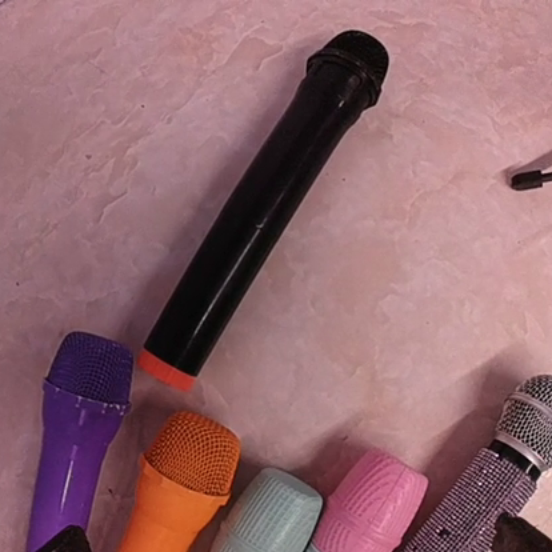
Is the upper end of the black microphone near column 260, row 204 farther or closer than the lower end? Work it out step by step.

Ends: upper column 368, row 34; lower column 160, row 380
Axis, lower to upper (right, down, forward): x=0.48, y=-0.86, z=0.16
Result: farther

